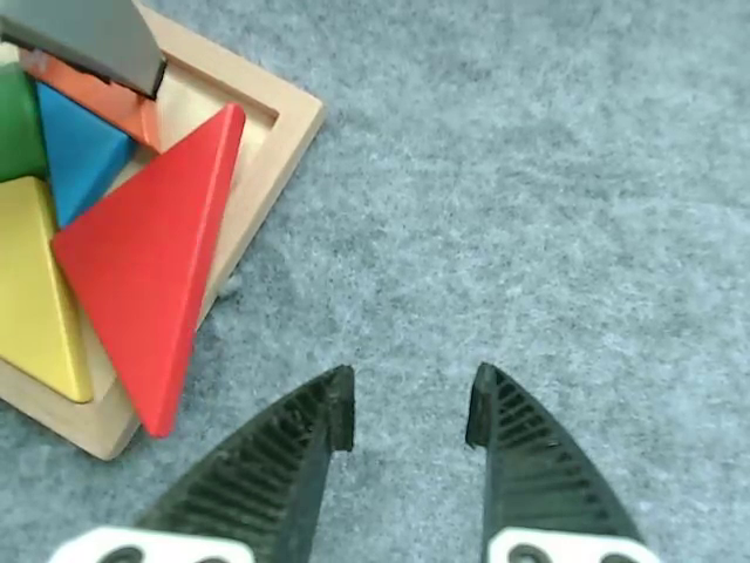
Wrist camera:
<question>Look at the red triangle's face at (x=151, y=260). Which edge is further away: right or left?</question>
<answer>the left edge</answer>
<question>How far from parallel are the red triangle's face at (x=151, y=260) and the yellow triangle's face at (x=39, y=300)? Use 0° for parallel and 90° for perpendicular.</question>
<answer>16 degrees</answer>
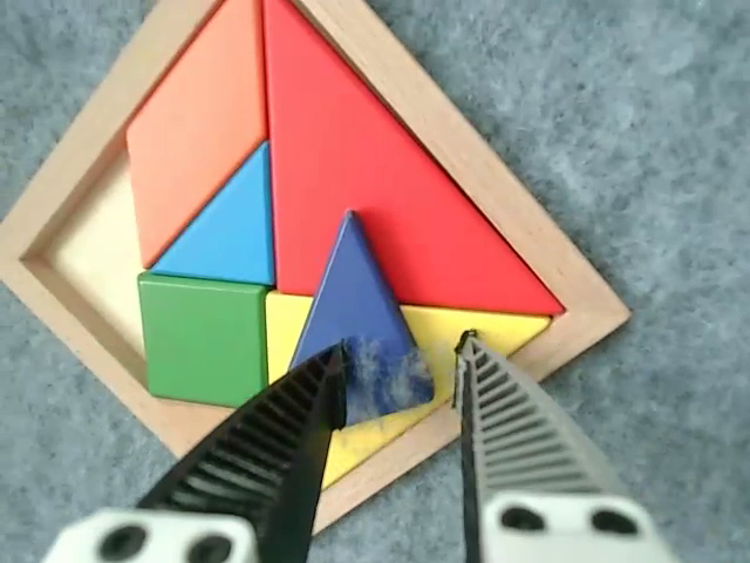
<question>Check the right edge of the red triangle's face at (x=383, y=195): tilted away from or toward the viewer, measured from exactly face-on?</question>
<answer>toward the viewer</answer>
